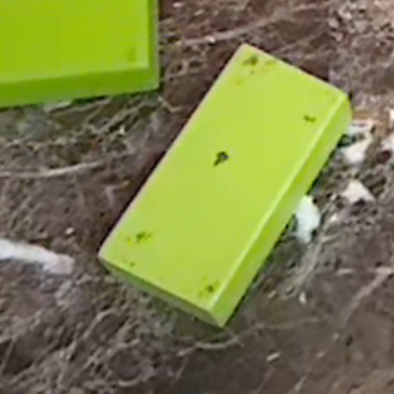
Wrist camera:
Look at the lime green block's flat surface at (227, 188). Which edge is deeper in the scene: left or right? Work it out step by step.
Normal (right, down, forward): [-0.19, -0.35, -0.92]
Result: Left
